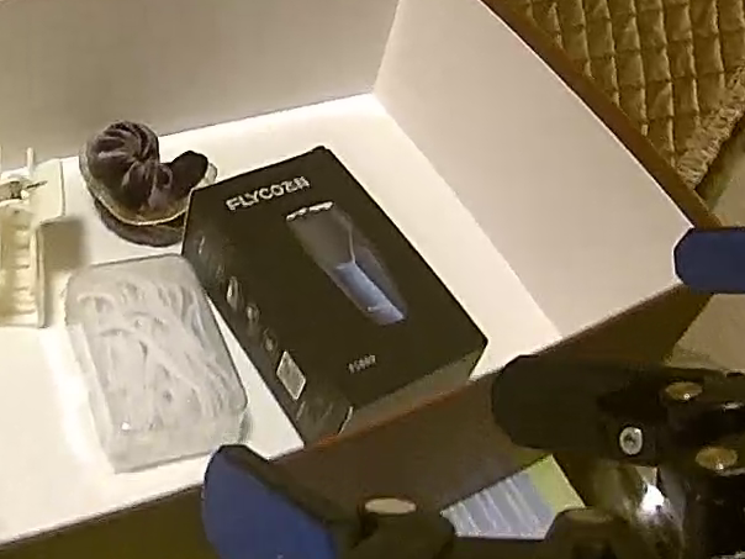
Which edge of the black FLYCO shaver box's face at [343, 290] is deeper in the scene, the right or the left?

the right edge

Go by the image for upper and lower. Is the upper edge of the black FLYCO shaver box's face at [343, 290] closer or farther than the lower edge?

farther

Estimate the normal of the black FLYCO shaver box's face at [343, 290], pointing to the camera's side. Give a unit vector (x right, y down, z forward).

x=0.29, y=-0.64, z=-0.72

